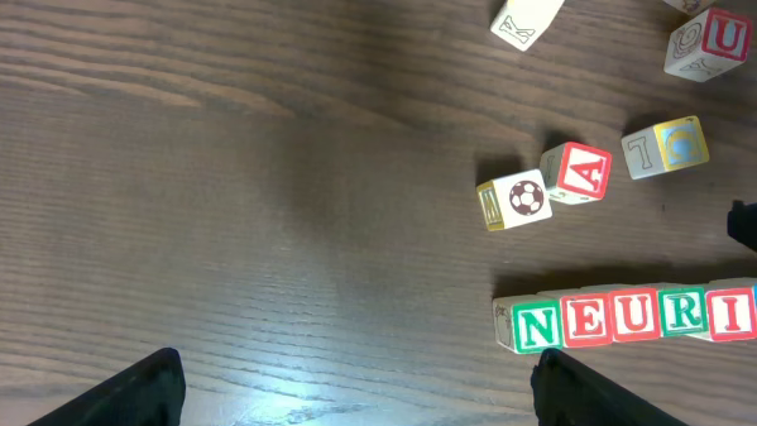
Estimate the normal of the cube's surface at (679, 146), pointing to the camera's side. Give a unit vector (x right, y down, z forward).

[0.10, -0.07, -0.99]

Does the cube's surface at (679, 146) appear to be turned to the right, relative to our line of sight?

yes

